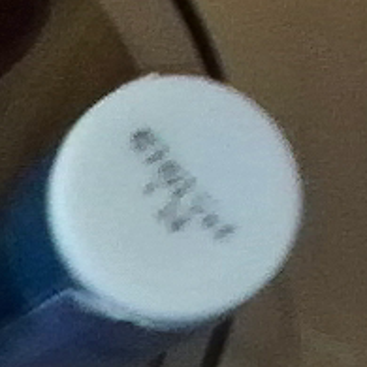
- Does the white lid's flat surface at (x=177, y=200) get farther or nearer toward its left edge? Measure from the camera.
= Nearer.
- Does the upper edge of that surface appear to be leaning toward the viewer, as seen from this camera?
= No.
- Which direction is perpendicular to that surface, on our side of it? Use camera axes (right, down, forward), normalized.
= x=0.37, y=-0.34, z=-0.87
